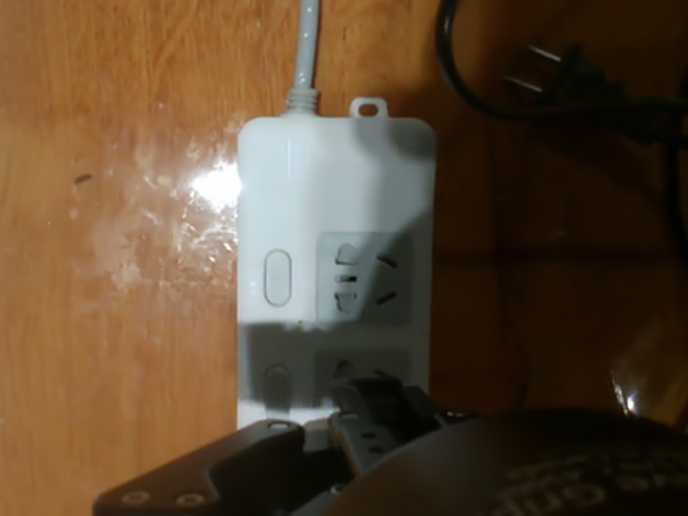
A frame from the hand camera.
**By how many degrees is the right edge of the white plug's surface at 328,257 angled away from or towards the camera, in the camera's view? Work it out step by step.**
Normal (right, down, forward): x=0.08, y=0.13, z=-0.99
Result: 3 degrees away from the camera

